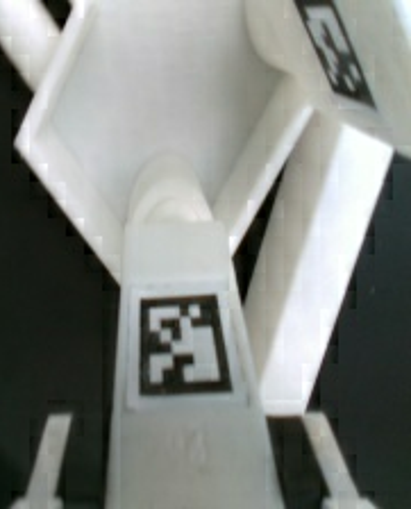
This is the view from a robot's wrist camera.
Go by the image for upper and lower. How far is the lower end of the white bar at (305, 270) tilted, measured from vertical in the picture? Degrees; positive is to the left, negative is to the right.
16
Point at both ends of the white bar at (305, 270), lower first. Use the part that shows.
(265, 410) and (350, 119)
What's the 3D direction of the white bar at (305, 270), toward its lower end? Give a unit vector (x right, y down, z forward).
x=-0.39, y=0.90, z=0.21
